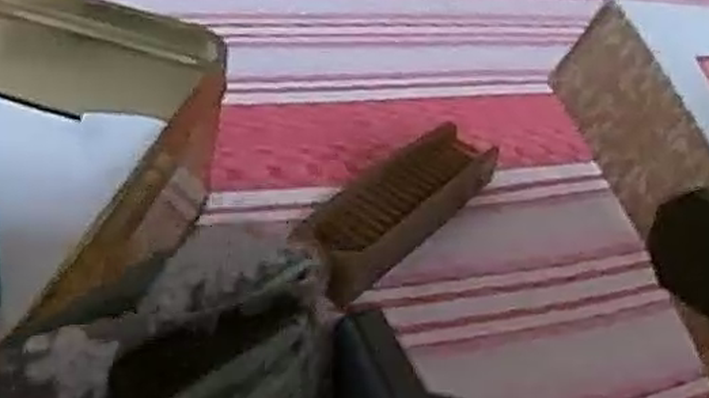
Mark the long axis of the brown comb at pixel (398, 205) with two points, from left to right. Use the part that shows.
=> (310, 272) and (484, 136)
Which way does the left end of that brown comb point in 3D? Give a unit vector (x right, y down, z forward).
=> x=-0.56, y=0.39, z=-0.73
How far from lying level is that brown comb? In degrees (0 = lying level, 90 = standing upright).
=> 1 deg
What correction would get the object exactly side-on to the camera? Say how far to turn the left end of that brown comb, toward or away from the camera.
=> turn it 50 deg away from the camera
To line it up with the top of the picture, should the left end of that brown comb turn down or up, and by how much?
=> turn it 38 deg up
